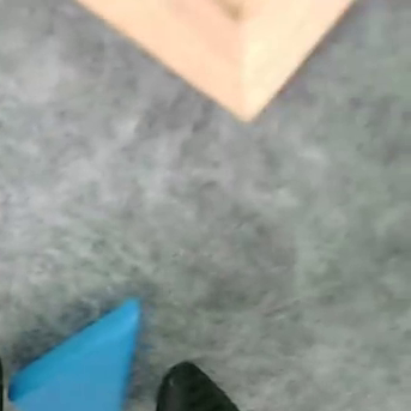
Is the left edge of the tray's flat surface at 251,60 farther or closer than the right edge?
Closer.
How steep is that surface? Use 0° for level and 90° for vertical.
7 degrees.
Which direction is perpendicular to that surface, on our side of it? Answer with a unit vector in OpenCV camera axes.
(0.12, 0.31, -0.94)
